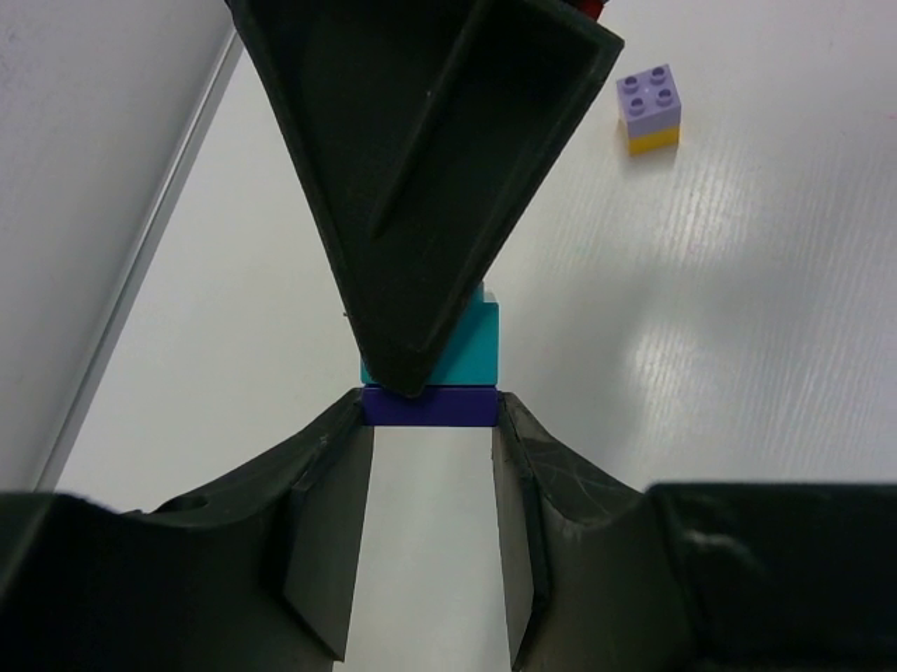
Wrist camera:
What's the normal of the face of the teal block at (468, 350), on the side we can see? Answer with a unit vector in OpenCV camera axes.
x=-0.06, y=0.04, z=-1.00
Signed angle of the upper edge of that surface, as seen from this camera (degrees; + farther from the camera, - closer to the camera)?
-4
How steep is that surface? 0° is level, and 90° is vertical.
24°
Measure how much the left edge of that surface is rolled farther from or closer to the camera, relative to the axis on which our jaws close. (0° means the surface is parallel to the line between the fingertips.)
3° farther
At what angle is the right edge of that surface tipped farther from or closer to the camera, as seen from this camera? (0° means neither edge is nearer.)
1° closer
